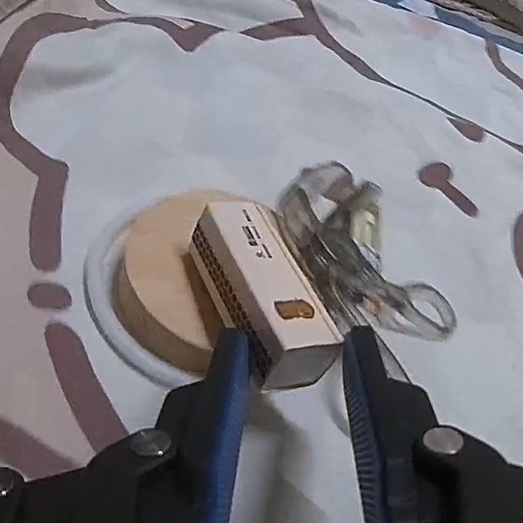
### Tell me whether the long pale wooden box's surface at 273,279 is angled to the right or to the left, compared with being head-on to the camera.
Right.

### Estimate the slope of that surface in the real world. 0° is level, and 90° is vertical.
6°.

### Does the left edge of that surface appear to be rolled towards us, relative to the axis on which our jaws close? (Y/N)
Y

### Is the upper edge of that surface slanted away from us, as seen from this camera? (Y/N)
Y

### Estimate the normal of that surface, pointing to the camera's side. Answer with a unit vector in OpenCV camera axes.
(0.20, -0.69, -0.69)

